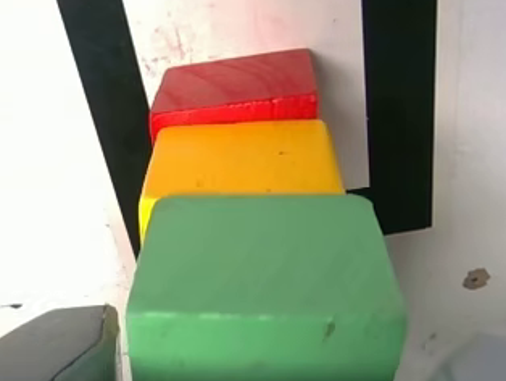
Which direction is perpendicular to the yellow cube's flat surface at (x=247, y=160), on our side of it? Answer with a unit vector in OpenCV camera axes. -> (-0.02, -0.88, -0.47)
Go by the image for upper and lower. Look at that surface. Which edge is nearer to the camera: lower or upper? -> the lower edge
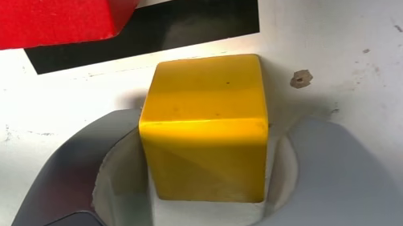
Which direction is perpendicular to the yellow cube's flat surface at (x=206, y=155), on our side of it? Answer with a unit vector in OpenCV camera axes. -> (-0.08, 0.58, -0.81)
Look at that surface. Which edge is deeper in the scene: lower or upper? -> the lower edge
